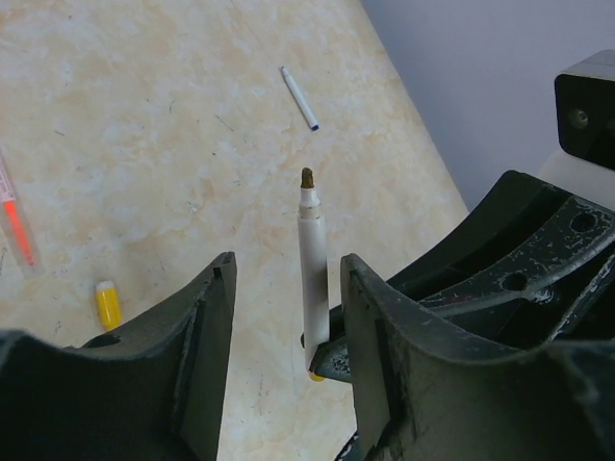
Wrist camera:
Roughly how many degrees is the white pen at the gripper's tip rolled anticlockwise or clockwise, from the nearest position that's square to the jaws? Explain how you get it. Ends: upper (308, 167); lower (319, 369)
Axis, lower to upper (right, down, forward): [-0.05, -0.88, -0.47]
Fingers: [-0.02, -0.79, 0.61]
Result: 4 degrees anticlockwise.
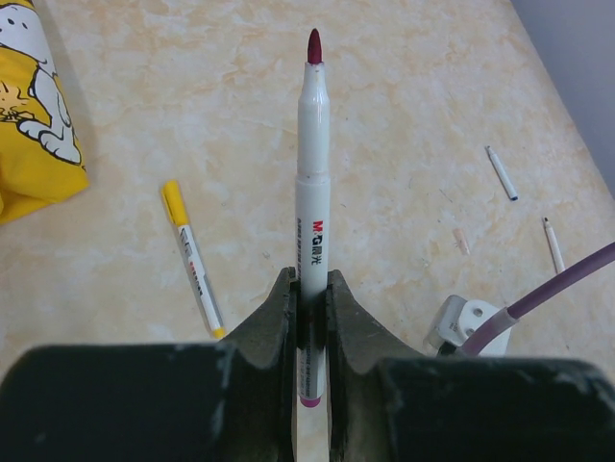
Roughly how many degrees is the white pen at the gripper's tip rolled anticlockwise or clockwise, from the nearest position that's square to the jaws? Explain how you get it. Ends: upper (315, 29); lower (311, 406)
Axis, lower to upper (right, down, forward): [0.00, -0.87, -0.48]
Fingers: [0.02, -0.76, 0.65]
Result: 1 degree clockwise.
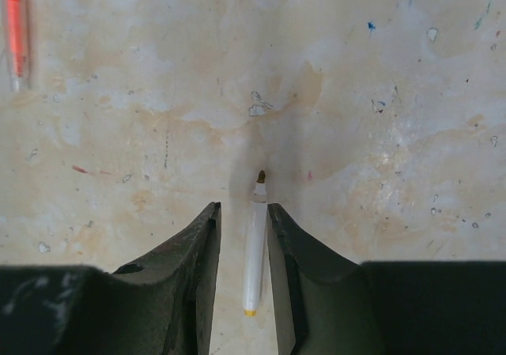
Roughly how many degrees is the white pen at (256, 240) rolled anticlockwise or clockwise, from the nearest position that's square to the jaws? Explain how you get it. Ends: upper (262, 171); lower (249, 316)
Axis, lower to upper (right, down, forward): [0.08, -0.94, -0.32]
Fingers: [0.00, -0.79, 0.62]
Result: 5 degrees clockwise.
